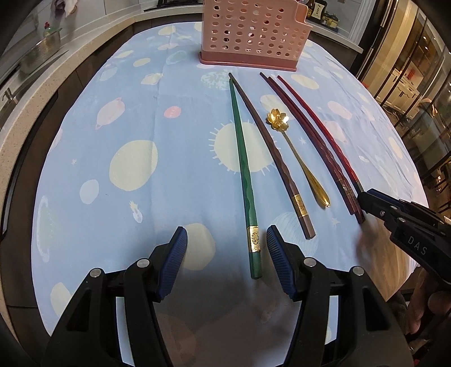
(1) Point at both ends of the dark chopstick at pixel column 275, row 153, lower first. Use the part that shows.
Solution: column 311, row 238 and column 228, row 73
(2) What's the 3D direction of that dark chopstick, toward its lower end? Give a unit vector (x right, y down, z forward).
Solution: [0.28, 0.88, -0.39]
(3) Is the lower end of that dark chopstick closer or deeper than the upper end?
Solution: closer
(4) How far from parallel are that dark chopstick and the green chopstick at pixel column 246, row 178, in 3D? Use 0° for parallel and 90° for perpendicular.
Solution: 12°
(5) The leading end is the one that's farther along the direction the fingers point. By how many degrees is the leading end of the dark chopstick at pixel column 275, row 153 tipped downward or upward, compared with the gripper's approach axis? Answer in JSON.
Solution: {"direction": "up", "degrees": 50}
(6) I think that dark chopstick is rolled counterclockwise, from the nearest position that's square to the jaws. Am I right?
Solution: yep
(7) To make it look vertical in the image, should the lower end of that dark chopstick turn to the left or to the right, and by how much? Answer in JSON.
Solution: {"turn": "left", "degrees": 26}
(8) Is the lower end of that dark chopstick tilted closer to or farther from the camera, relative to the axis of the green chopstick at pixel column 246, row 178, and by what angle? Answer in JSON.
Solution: {"direction": "farther", "degrees": 6}
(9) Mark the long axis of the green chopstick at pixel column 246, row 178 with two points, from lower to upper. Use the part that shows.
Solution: column 257, row 278 and column 230, row 79
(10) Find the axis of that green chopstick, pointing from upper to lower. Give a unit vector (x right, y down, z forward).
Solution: [0.07, 0.90, -0.43]
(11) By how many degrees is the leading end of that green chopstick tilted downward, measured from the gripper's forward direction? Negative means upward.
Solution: -49
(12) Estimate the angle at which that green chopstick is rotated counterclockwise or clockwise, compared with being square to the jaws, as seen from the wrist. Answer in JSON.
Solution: {"direction": "CCW", "degrees": 5}
